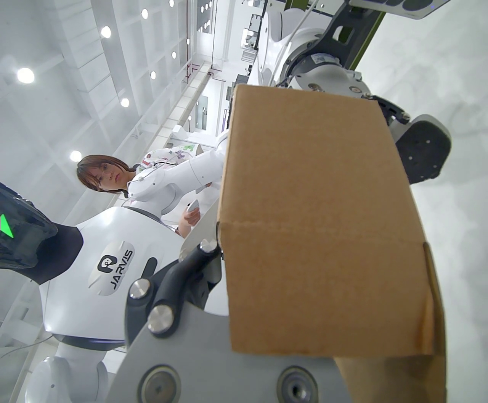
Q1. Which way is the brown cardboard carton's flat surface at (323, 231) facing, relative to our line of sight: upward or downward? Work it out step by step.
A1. Normal (right, down, forward): x=0.04, y=-0.38, z=-0.92
Result: up

